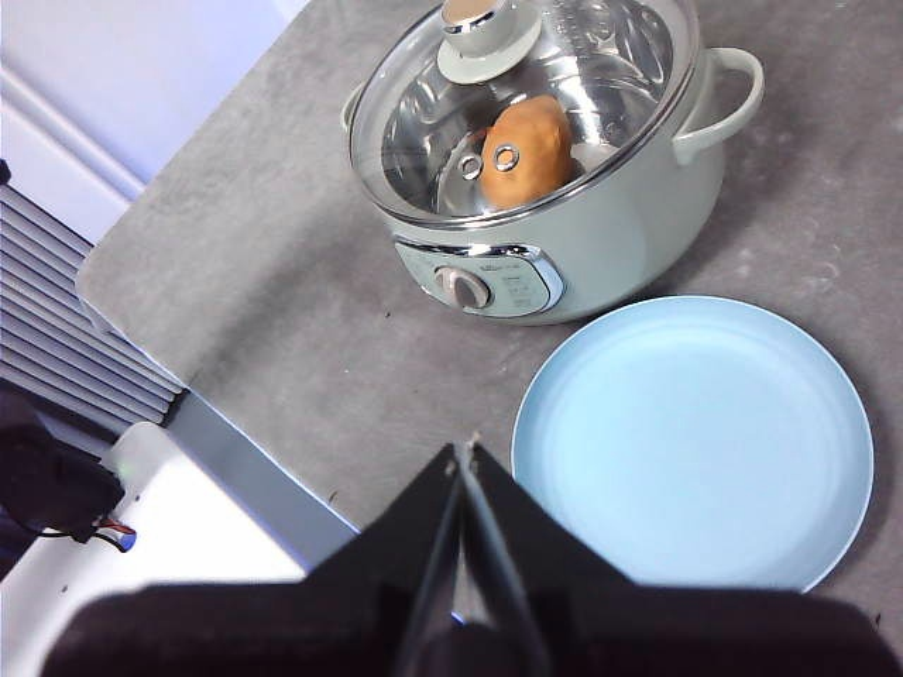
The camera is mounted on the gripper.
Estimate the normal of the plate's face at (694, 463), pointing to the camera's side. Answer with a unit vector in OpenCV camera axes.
[-0.42, -0.46, -0.78]
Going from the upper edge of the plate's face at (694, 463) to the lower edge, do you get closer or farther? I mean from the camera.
Closer
